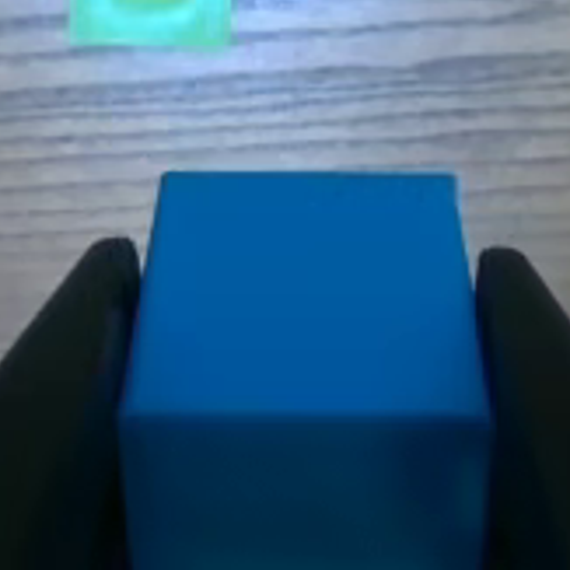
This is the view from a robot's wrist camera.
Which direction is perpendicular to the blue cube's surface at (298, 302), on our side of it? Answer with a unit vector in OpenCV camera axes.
(0.01, -0.68, -0.73)
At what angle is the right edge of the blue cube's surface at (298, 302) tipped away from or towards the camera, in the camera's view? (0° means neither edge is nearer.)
away by 1°
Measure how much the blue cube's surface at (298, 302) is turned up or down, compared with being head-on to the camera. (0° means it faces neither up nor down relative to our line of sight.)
up by 42°
